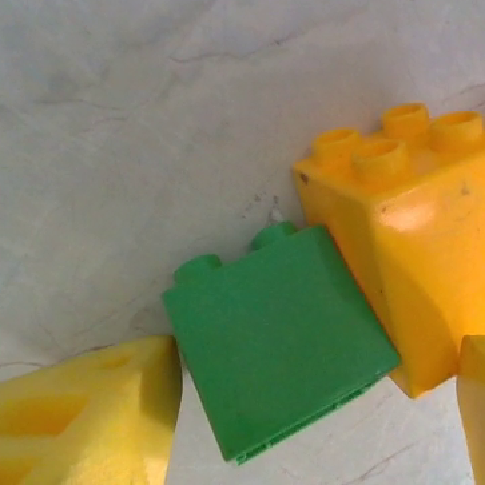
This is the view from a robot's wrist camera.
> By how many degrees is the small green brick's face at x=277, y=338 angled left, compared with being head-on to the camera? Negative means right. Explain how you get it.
Normal (right, down, forward): [-0.09, -0.32, -0.94]
Result: 2
